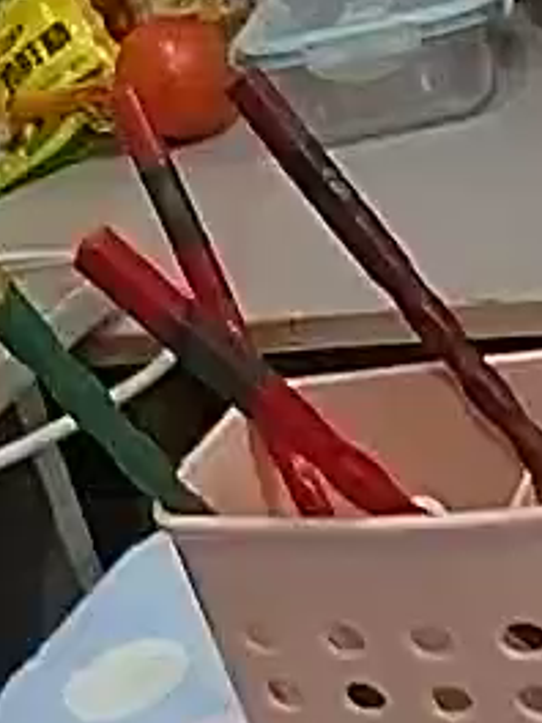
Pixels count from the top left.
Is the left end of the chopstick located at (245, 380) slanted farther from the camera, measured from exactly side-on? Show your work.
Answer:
Ends: left (82, 240); right (410, 519)
Axis, right to left (right, down, forward): x=-0.72, y=-0.61, z=-0.34
Result: Nope
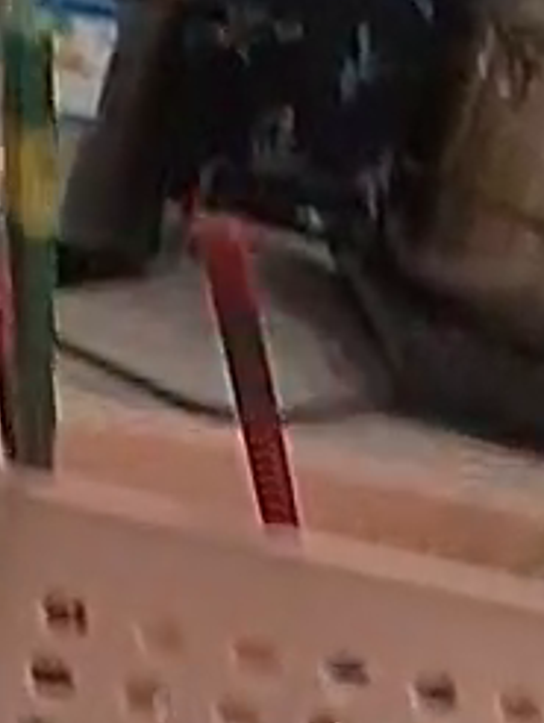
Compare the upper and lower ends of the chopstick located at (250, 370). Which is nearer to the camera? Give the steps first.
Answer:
Ends: upper (215, 210); lower (282, 532)
Axis, lower to upper (right, down, forward): x=-0.15, y=-0.83, z=-0.53
Result: Upper
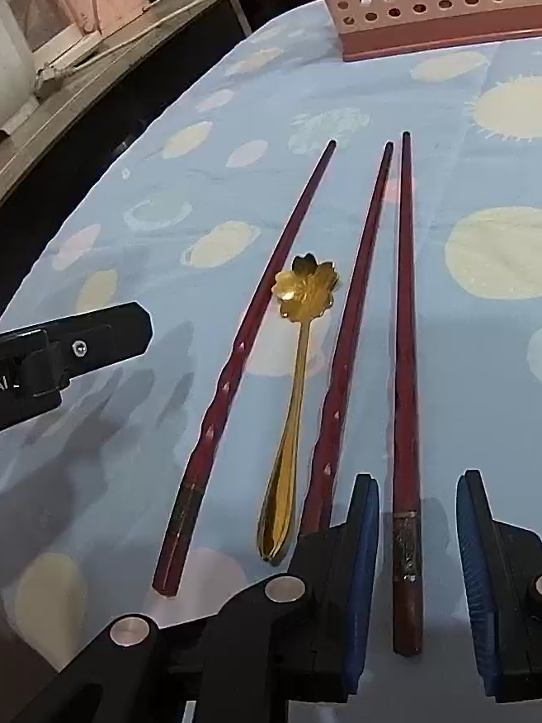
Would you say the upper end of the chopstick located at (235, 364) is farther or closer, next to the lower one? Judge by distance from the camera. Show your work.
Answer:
Ends: upper (333, 141); lower (161, 595)
Axis, lower to upper (right, down, forward): x=0.30, y=-0.84, z=0.45
Result: Farther
